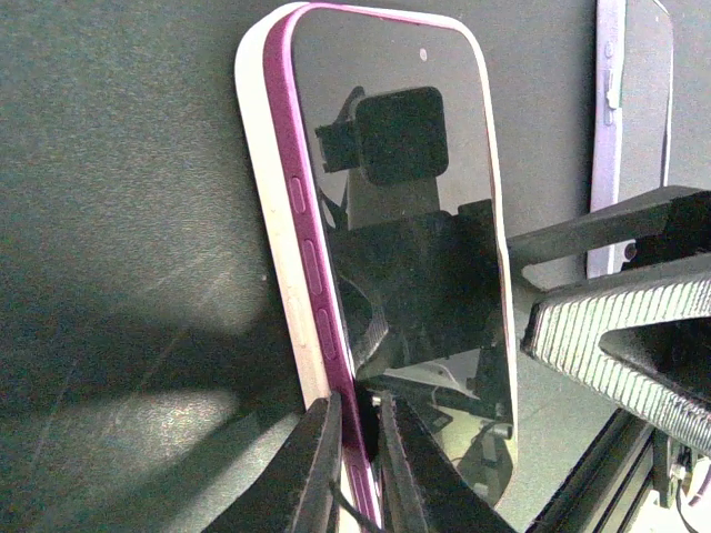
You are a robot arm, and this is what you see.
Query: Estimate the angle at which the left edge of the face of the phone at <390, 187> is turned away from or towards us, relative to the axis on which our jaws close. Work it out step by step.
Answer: Normal (right, down, forward): x=0.65, y=0.05, z=-0.76
Line between the fingertips: x=1.00, y=0.00, z=-0.02
Result: 42 degrees towards
